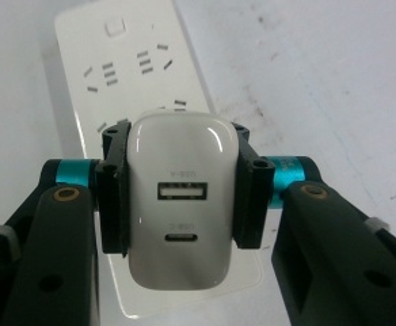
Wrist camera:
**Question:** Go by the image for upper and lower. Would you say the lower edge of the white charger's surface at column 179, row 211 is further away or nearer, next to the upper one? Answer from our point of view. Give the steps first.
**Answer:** Normal (right, down, forward): [0.12, 0.19, -0.97]
Result: Further away

